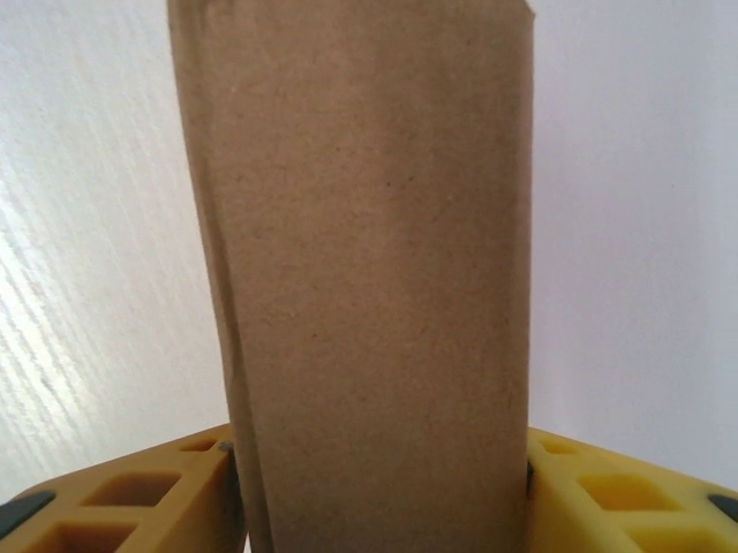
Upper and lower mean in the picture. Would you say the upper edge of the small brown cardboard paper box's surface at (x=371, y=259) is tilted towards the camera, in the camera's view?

yes

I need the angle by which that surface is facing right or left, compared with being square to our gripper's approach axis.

5 deg right

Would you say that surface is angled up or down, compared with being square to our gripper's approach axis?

up

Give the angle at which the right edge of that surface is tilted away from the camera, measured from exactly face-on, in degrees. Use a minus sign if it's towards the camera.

4

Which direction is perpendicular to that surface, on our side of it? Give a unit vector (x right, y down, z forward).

x=0.07, y=0.21, z=-0.97

